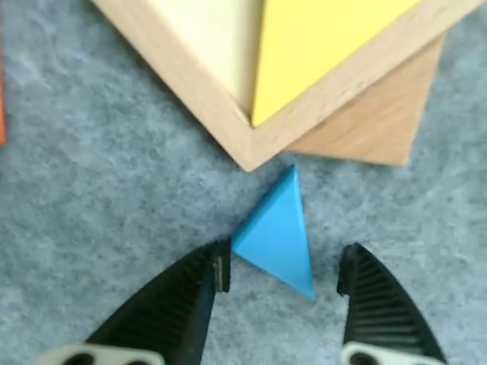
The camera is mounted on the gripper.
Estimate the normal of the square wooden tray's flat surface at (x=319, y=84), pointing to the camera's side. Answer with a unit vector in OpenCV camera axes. [-0.07, 0.44, -0.90]
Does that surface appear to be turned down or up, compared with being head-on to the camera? down
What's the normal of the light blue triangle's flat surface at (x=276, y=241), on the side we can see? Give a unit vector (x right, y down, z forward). [-0.12, 0.32, -0.94]
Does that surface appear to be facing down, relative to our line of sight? yes
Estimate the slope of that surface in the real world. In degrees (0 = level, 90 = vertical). 7°
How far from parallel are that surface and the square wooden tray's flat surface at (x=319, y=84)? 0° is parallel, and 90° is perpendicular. 8°
